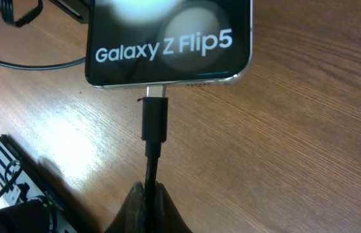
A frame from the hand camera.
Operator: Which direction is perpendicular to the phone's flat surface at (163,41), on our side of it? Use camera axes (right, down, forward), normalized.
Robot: x=-0.25, y=-0.13, z=-0.96
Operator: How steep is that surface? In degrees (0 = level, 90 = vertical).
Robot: 3°.
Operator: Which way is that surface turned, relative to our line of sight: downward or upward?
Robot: Upward.
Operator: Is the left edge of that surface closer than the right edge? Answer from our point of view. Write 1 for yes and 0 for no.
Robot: 0
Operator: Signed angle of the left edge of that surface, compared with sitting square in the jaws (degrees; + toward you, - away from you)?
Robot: -22
